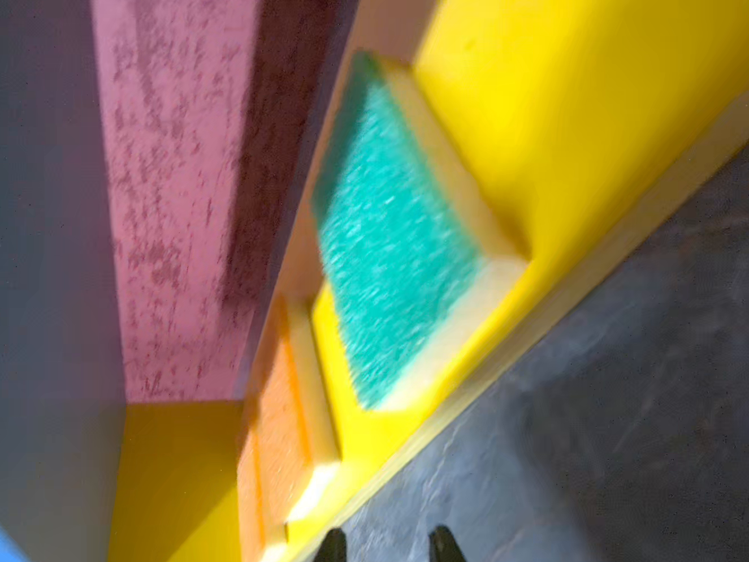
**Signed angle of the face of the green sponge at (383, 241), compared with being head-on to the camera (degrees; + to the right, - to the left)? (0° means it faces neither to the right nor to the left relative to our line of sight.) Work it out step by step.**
Normal (right, down, forward): x=-0.88, y=-0.09, z=-0.47
Result: -61

